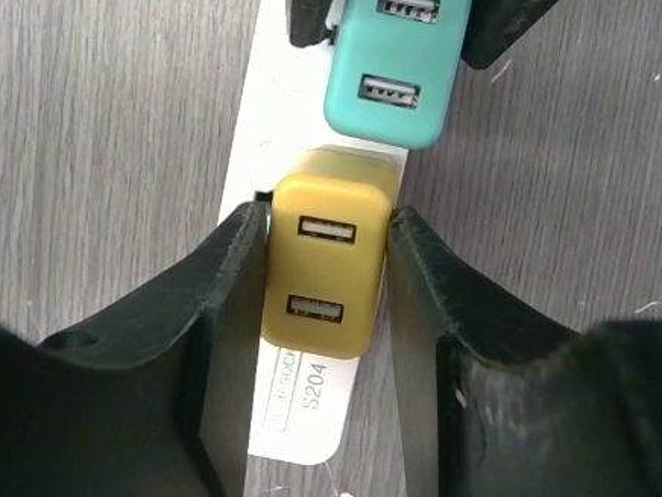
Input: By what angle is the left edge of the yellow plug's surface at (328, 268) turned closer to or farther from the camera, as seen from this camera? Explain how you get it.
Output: Normal (right, down, forward): [-0.08, 0.27, -0.96]
Result: Farther by 5 deg.
